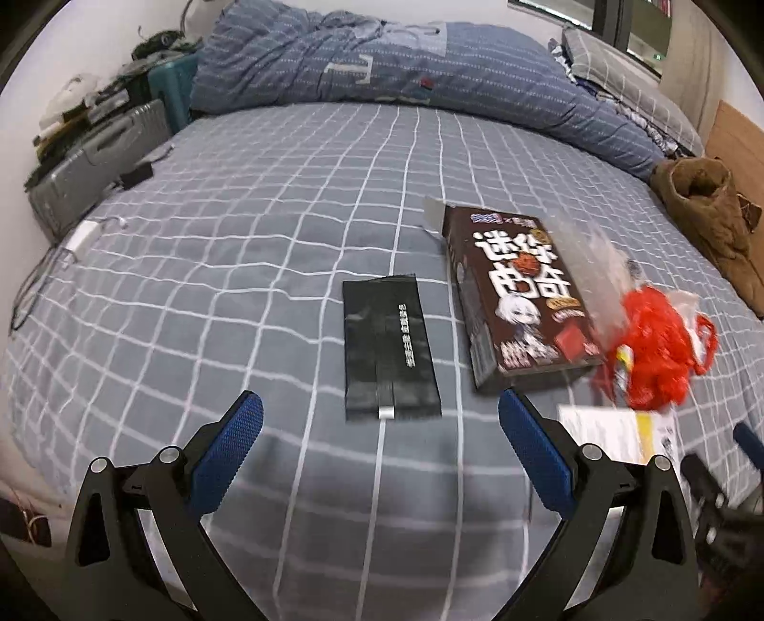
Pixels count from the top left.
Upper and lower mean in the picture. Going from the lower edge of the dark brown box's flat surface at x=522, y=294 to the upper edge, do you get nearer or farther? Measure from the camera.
Farther.
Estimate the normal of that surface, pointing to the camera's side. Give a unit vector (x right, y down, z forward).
(0.04, -0.56, -0.83)
